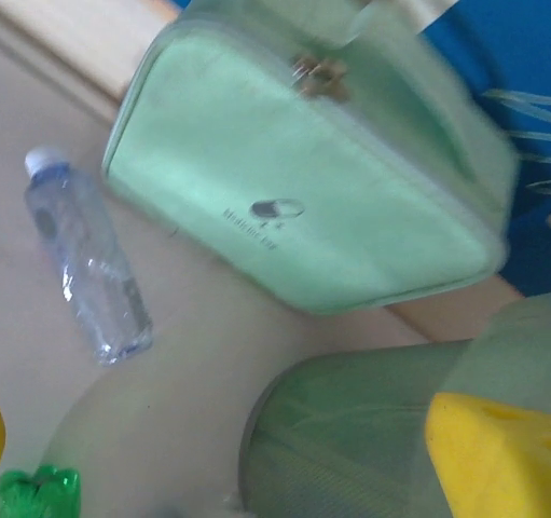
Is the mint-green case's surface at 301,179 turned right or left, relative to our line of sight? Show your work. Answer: Normal (right, down, forward): x=-0.33, y=0.83, z=-0.45
Result: left
